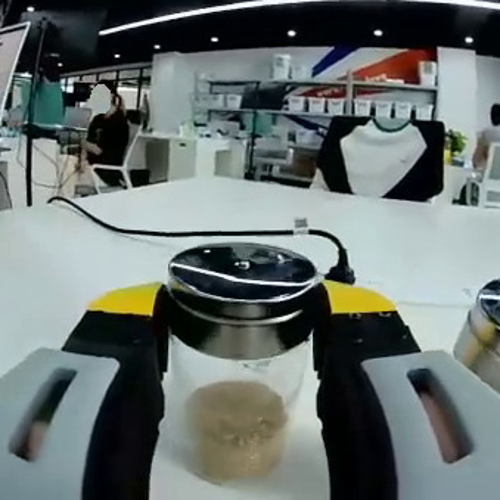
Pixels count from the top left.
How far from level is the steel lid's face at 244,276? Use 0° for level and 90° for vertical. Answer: 4°.
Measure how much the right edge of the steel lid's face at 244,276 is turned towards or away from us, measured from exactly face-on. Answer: 3° away from us.
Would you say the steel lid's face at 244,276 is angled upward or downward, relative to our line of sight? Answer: Upward.
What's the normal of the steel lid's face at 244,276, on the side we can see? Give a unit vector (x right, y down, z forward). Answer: x=0.03, y=-0.89, z=-0.45
